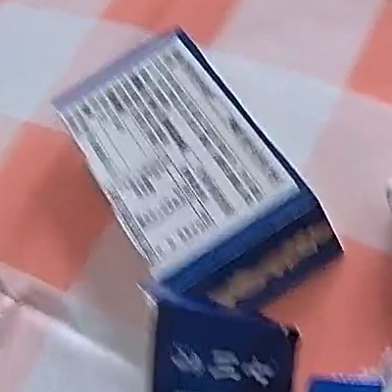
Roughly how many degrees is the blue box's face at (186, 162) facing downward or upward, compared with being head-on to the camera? Up by 29°
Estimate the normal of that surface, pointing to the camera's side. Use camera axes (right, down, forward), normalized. [-0.20, -0.43, -0.88]
